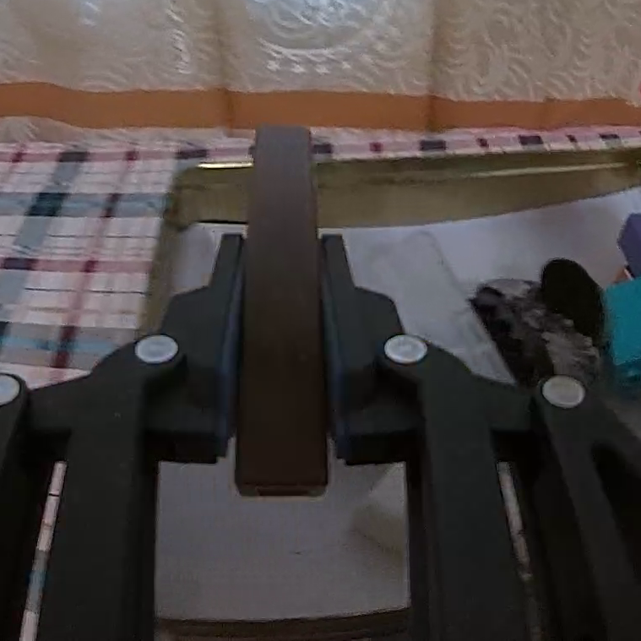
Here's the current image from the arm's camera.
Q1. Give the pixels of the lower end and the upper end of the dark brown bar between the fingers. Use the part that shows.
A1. column 282, row 495 and column 284, row 127

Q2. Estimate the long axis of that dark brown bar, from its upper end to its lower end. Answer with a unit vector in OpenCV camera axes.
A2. [0.04, 0.88, -0.48]

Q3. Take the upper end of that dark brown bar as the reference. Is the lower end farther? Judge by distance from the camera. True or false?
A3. False.

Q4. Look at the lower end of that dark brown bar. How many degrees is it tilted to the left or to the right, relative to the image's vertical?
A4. 0°.

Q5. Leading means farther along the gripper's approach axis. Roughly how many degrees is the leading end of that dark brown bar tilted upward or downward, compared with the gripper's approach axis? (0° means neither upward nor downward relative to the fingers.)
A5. 24° up.

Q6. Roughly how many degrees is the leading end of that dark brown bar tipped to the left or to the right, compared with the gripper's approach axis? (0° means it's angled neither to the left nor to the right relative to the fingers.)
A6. 1° right.

